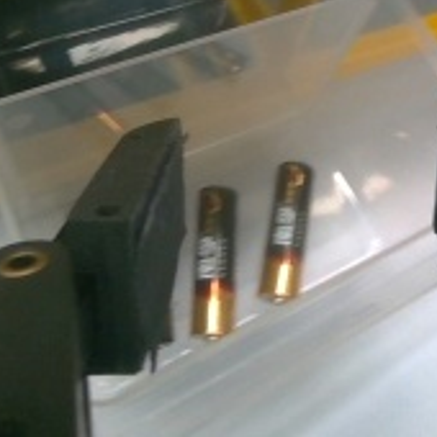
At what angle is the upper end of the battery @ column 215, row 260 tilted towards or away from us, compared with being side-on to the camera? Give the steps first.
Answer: Ends: upper column 218, row 186; lower column 213, row 338
Axis, lower to upper (right, down, forward): [0.03, -0.94, 0.34]
Result: 16° away
